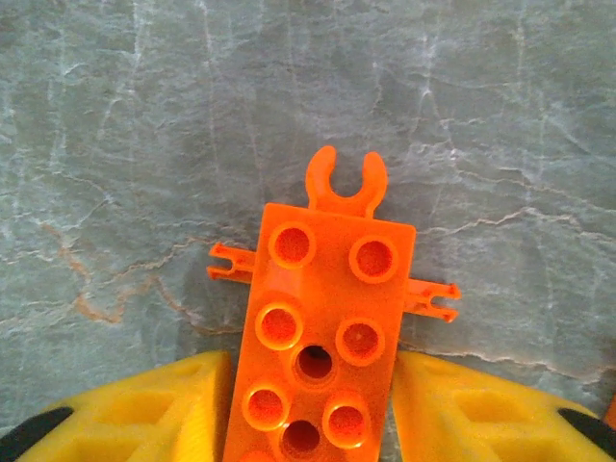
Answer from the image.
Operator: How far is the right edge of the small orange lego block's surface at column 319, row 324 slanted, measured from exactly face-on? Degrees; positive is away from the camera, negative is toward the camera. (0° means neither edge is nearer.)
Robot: -3
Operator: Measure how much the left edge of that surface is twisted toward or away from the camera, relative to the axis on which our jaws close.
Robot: 4° away
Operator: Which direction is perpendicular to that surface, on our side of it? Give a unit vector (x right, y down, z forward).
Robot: x=-0.07, y=0.01, z=-1.00
